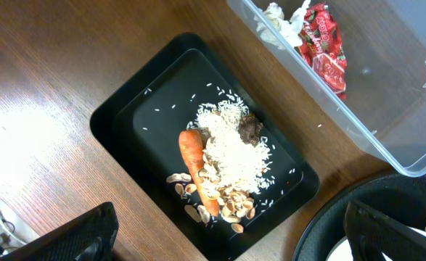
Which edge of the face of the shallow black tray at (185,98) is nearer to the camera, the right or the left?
The right edge.

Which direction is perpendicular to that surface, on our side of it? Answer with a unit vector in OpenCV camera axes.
[-0.08, 0.09, -0.99]

